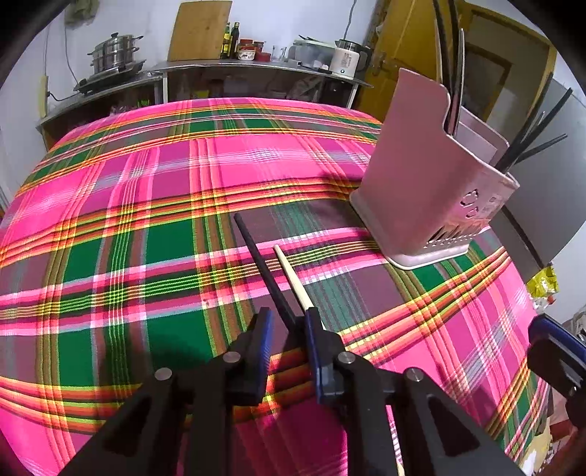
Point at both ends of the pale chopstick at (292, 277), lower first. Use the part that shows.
(308, 309) and (275, 245)

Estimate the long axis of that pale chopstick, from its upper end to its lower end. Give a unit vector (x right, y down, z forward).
x=0.41, y=0.69, z=-0.60

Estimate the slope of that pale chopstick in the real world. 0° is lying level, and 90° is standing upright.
5 degrees

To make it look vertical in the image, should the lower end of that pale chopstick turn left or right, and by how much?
turn it 28 degrees left

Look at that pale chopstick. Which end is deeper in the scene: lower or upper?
the upper end

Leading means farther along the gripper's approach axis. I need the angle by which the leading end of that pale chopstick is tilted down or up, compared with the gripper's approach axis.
38 degrees up

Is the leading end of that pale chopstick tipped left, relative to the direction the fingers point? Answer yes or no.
yes

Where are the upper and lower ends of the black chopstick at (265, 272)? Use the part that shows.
(235, 213) and (295, 330)

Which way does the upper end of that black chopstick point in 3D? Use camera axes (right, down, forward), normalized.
x=-0.46, y=-0.72, z=0.51

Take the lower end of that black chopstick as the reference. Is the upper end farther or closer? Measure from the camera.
farther

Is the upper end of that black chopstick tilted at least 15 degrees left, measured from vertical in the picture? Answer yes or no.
yes

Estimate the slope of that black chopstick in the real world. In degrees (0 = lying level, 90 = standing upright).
1 degree

